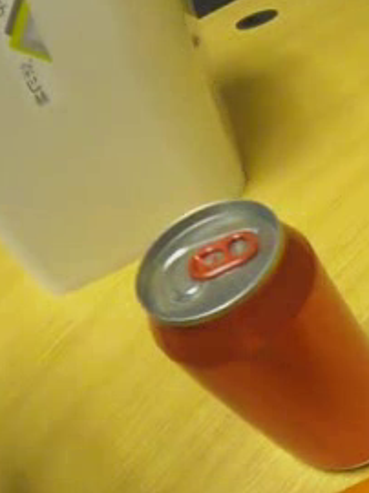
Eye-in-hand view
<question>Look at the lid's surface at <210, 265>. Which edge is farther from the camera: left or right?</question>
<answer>left</answer>
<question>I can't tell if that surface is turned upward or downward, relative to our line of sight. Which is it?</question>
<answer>up</answer>
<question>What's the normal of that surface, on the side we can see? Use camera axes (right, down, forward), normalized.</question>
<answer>[-0.43, -0.66, -0.61]</answer>
